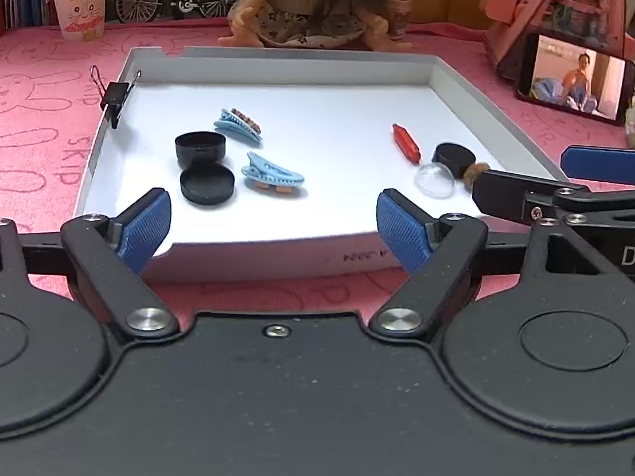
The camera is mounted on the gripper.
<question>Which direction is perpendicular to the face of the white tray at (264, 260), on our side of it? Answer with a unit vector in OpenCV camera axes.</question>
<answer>(0.22, 0.75, -0.62)</answer>
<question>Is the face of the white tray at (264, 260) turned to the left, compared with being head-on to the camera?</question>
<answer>no</answer>
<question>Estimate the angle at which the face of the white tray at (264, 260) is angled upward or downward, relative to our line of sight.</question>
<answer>53 degrees down</answer>
